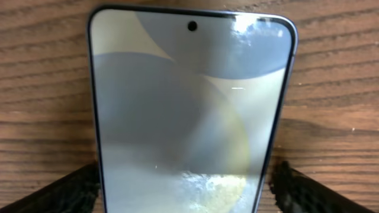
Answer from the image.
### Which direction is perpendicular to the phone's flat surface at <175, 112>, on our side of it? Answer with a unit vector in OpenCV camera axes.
(0.00, 0.29, -0.96)

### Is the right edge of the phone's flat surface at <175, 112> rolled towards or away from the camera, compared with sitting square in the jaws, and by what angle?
0°

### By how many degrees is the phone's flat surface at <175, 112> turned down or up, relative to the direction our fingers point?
up by 9°

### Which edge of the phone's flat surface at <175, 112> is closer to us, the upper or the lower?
upper

